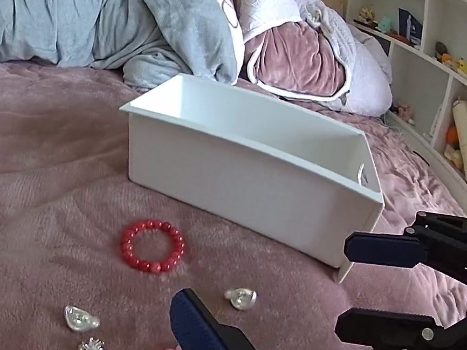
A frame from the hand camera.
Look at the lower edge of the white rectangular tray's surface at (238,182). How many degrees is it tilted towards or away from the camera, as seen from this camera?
33 deg away
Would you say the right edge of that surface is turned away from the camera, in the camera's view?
No
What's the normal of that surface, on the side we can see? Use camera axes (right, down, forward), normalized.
(-0.28, 0.51, -0.82)
